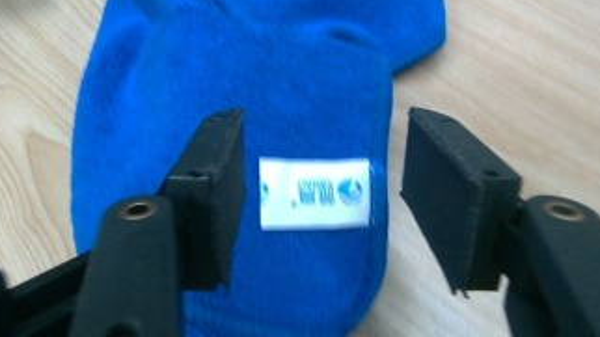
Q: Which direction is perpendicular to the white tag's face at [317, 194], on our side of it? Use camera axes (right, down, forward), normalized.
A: x=0.10, y=-0.16, z=-0.98
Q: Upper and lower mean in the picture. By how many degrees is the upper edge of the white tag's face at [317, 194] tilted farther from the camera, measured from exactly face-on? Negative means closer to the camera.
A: 6
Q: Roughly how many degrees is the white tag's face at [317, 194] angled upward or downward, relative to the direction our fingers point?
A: Upward by 35°.
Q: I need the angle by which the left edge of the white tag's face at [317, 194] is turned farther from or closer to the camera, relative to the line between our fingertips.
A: Closer to the camera by 4°.
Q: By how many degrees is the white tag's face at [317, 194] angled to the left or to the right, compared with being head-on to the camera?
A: To the right by 8°.
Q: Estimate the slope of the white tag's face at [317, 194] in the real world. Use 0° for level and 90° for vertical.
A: 21°.
